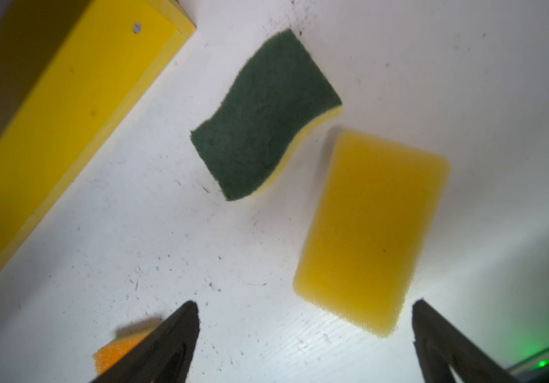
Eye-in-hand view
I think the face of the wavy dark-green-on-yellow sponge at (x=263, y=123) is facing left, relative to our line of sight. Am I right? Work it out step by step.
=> Normal (right, down, forward): [-0.39, 0.03, -0.92]
Result: Yep.
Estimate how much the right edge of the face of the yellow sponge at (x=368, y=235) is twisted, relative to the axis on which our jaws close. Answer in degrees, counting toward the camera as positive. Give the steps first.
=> Normal (right, down, forward): [-0.40, 0.01, -0.92]
Line between the fingertips: [0.99, 0.00, -0.13]
Result: 16
